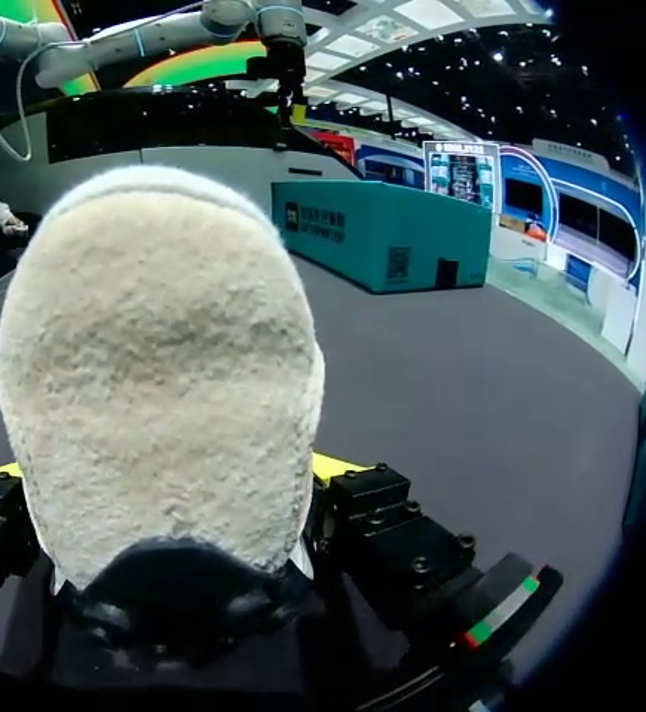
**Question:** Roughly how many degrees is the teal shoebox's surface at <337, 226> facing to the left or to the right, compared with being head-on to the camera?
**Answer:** 57 deg to the left.

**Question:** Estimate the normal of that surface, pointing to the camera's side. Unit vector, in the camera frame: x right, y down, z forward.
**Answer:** x=-0.87, y=0.12, z=-0.48

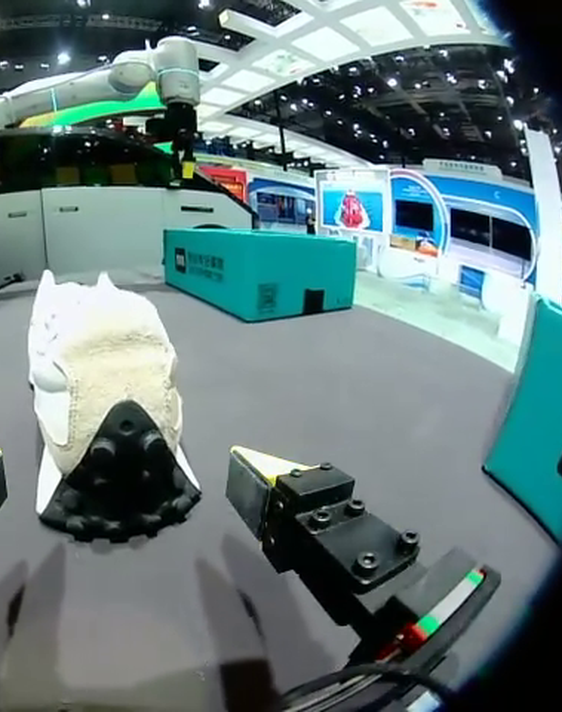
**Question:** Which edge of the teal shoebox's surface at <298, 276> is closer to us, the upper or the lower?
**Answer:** The upper edge.

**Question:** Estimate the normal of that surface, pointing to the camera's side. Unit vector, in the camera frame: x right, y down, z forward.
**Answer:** x=0.65, y=0.35, z=-0.67

